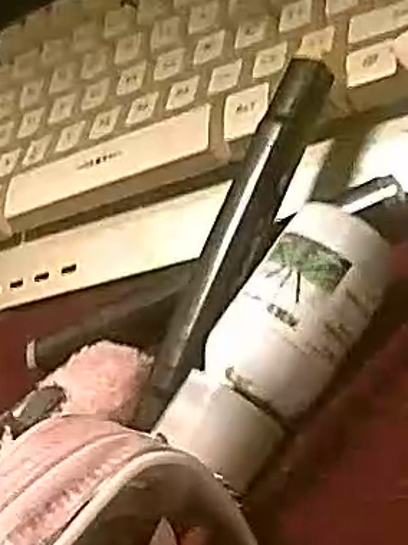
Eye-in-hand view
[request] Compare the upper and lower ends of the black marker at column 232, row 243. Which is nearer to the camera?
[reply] lower
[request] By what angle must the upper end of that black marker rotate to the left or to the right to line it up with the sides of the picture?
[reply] turn it 26 degrees left
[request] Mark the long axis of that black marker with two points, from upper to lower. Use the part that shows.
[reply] column 321, row 62 and column 145, row 425
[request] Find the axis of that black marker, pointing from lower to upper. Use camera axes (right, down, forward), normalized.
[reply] [0.43, -0.88, 0.20]
